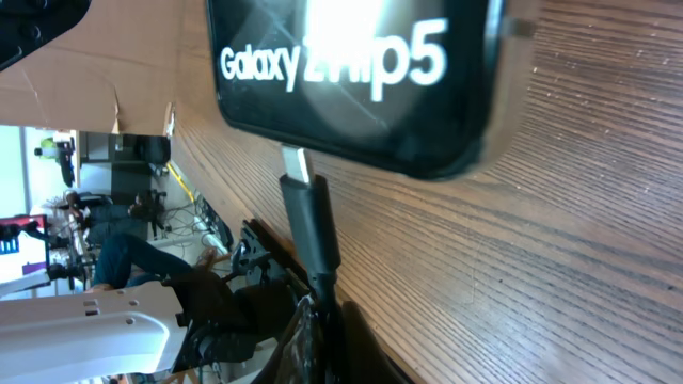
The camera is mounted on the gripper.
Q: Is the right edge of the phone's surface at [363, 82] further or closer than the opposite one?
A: Closer
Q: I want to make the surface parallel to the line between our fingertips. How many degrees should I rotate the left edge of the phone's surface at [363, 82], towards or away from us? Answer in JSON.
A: {"turn": "towards", "degrees": 46}
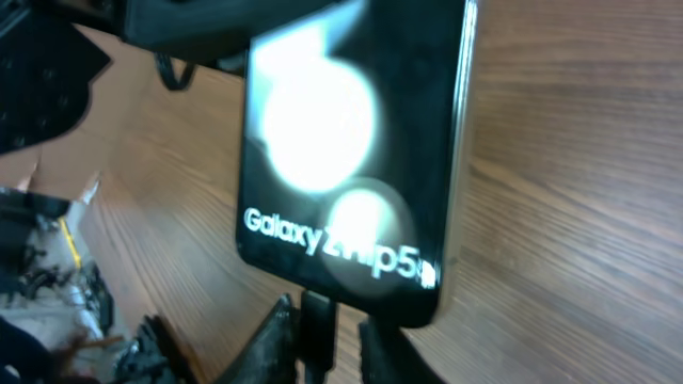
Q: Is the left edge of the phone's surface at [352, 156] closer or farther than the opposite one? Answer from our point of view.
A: Farther
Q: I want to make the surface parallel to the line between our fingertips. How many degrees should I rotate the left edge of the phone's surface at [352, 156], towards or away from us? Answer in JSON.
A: {"turn": "towards", "degrees": 34}
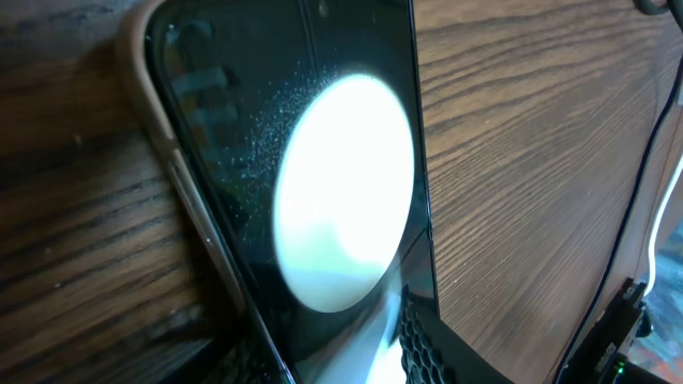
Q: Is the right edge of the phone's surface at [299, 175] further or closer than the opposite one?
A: Further
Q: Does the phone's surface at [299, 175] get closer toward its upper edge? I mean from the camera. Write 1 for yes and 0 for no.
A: 1
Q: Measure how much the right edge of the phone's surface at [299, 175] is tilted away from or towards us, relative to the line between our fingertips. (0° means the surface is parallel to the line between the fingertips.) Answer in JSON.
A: {"direction": "away", "degrees": 38}
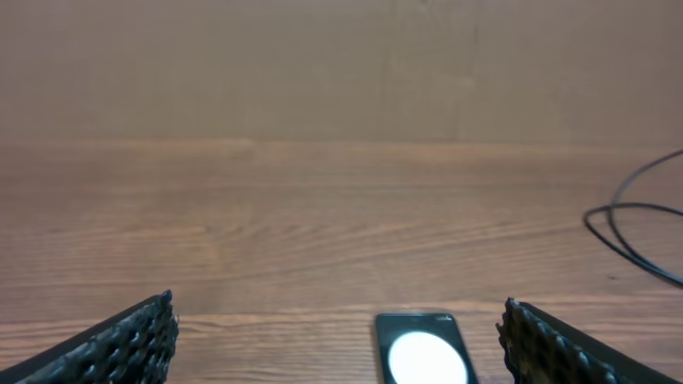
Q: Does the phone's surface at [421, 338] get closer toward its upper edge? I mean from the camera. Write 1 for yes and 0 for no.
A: 0
